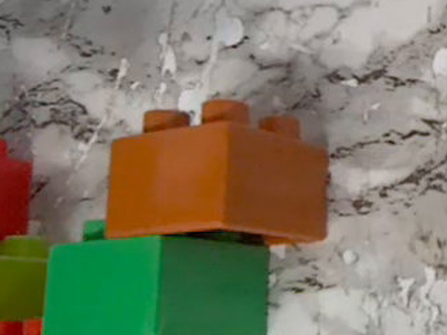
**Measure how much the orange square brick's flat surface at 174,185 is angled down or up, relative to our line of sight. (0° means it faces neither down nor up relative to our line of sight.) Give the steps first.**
Normal (right, down, forward): x=-0.65, y=-0.15, z=-0.74
Result: Up by 11°.

